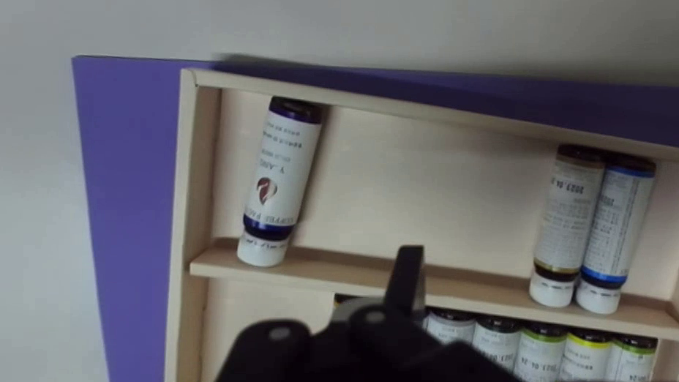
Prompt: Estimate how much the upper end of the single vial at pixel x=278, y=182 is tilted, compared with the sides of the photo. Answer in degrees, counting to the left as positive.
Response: -14

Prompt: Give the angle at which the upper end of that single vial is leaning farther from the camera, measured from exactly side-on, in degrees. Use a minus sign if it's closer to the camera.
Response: -16

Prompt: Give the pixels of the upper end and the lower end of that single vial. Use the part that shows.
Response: x=298, y=99 and x=258, y=267

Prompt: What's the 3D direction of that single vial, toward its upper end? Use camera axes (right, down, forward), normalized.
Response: [0.25, -0.93, -0.26]

